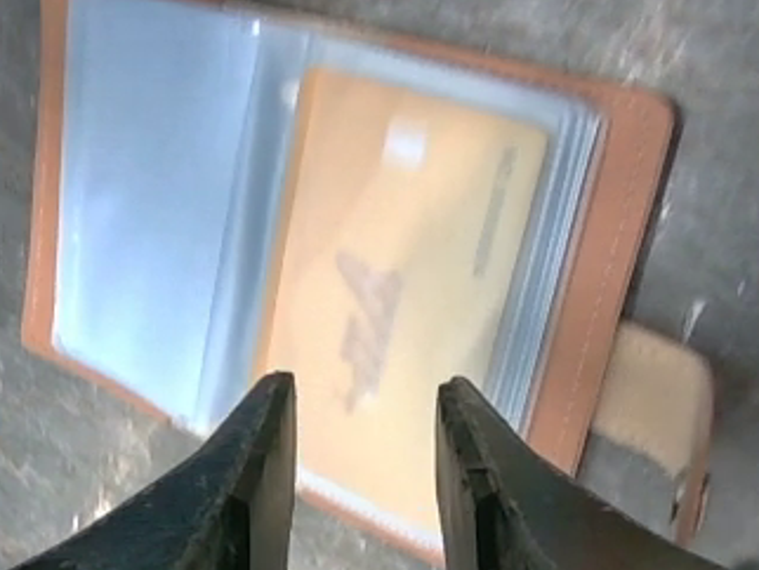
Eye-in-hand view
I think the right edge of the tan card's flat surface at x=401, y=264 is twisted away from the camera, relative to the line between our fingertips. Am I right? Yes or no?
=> No
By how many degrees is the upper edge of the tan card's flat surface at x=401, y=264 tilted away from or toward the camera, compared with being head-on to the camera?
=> Toward the camera by 3 deg
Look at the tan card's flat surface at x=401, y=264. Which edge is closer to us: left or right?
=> The right edge
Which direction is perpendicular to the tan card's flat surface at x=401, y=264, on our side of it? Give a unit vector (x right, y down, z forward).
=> [-0.48, 0.06, -0.88]
